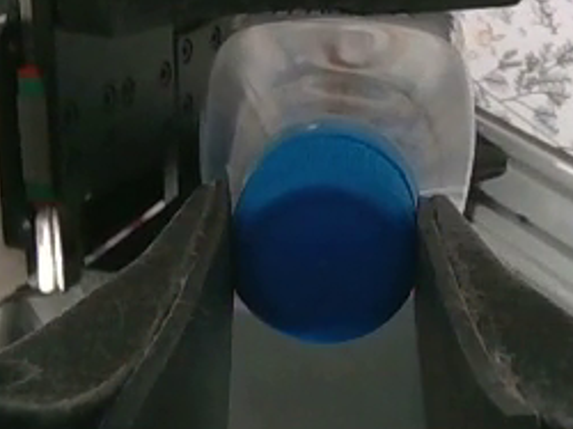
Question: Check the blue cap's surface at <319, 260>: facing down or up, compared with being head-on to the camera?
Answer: Down.

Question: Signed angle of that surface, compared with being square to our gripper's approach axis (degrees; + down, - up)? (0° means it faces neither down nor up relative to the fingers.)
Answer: -35

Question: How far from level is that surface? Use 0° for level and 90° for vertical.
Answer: 52 degrees.

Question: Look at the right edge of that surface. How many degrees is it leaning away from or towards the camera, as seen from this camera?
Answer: Towards the camera by 3 degrees.

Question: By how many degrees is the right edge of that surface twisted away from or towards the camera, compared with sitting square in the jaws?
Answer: Towards the camera by 1 degree.

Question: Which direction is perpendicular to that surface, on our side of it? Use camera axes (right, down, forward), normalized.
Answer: (-0.08, 0.39, -0.92)

